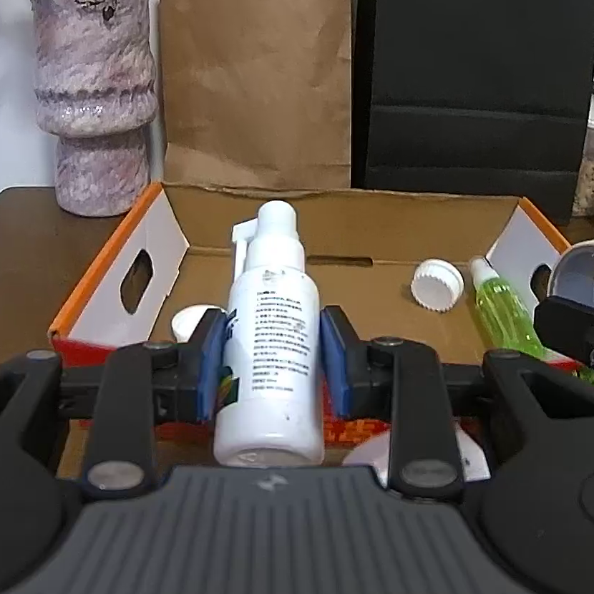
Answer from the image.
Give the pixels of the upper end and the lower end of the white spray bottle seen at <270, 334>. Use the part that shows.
<272, 201> and <269, 467>
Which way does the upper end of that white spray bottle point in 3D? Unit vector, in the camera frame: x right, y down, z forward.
(-0.03, -0.68, 0.73)
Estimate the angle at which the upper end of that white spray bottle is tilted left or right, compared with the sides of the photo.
1° right.
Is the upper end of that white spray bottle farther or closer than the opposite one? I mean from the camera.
Farther.
